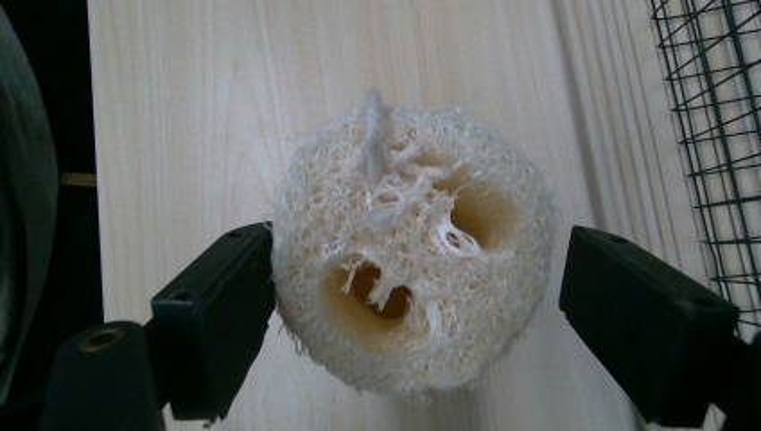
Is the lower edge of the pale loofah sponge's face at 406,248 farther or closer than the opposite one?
farther
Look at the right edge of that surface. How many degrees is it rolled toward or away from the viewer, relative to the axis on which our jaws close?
0 deg
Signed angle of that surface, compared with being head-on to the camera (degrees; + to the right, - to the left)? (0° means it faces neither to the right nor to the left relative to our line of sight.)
4
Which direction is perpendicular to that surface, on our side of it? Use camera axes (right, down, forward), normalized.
[0.01, 0.09, -1.00]
